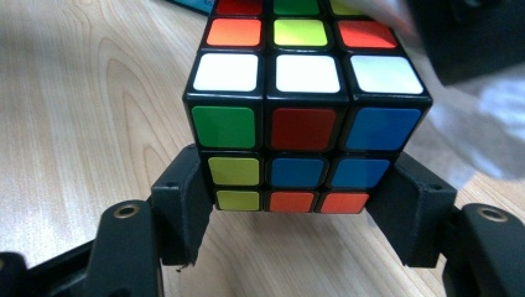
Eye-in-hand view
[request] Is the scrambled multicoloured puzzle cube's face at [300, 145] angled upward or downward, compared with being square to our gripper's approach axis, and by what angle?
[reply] down by 31 degrees
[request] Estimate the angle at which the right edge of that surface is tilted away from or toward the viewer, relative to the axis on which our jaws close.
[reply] toward by 1 degree
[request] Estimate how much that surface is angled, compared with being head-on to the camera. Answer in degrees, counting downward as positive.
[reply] 48
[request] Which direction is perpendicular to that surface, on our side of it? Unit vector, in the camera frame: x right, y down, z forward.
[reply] (-0.02, 0.75, -0.66)
